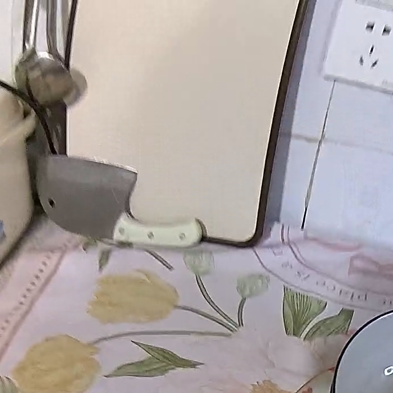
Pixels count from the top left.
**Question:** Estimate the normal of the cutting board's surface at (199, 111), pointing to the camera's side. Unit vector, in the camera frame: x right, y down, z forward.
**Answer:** (-0.34, 0.36, -0.87)

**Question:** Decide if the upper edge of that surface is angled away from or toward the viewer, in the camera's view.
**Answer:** Toward the viewer.

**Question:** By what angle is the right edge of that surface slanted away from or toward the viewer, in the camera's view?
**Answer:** Toward the viewer by 21°.

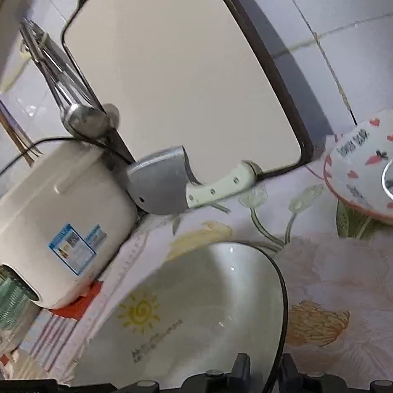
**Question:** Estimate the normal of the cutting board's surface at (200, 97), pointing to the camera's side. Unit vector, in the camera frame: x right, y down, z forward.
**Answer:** (-0.57, 0.50, -0.66)

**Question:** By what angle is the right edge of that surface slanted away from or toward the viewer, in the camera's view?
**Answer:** Toward the viewer by 37°.

